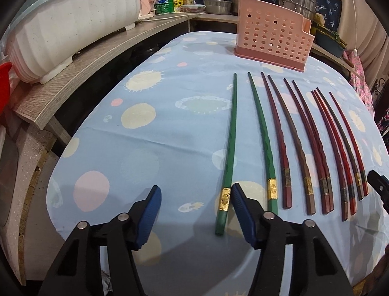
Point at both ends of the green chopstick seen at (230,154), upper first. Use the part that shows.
(234,73) and (218,235)

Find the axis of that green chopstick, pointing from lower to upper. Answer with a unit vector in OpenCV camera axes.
[0.21, -0.82, 0.54]

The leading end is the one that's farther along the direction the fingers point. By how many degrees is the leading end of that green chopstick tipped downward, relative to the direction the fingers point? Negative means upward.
-42

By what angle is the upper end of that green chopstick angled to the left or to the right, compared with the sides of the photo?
6 deg to the right

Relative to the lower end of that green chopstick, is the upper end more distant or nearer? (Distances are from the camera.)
More distant

